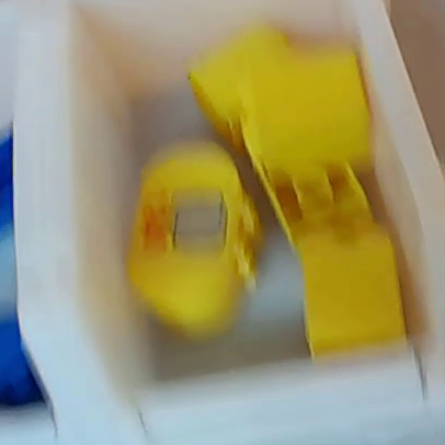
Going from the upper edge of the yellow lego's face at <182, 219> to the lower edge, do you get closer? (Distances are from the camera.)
Yes.
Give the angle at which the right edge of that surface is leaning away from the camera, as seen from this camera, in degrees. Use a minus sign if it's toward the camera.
-11
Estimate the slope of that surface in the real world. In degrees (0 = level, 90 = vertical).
4°.
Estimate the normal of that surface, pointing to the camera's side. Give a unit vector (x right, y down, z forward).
(-0.13, -0.40, -0.91)
